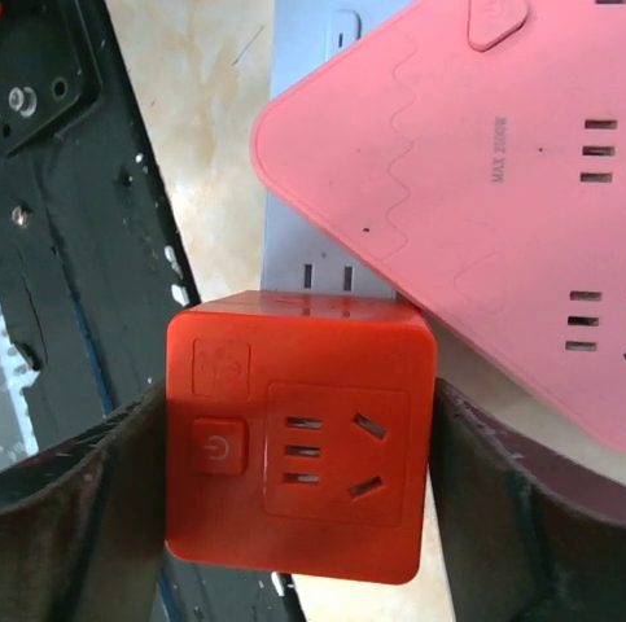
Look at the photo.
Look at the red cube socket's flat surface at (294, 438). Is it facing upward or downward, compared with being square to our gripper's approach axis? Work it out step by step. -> Normal (right, down, forward): (-0.12, 0.07, -0.99)
Fingers: (0.00, -0.76, 0.65)
Result: Up.
